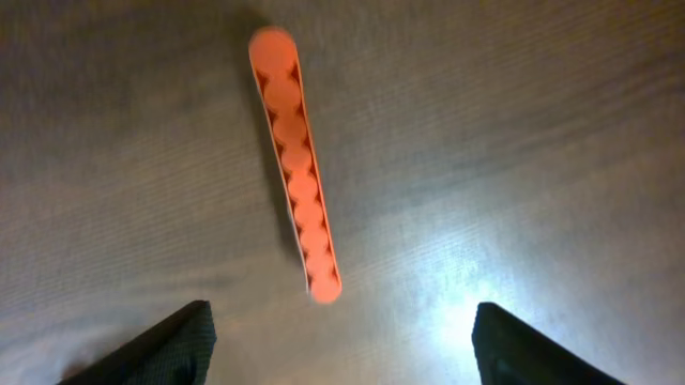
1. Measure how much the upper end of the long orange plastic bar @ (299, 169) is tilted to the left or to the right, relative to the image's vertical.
13° left
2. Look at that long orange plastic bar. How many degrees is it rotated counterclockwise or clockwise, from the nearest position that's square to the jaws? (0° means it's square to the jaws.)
11° CCW
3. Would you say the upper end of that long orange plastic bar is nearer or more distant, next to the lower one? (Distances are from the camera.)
nearer
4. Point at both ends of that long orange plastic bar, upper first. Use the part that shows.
(267, 27) and (329, 302)
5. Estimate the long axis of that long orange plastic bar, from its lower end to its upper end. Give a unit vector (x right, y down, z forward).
[-0.18, -0.94, -0.28]
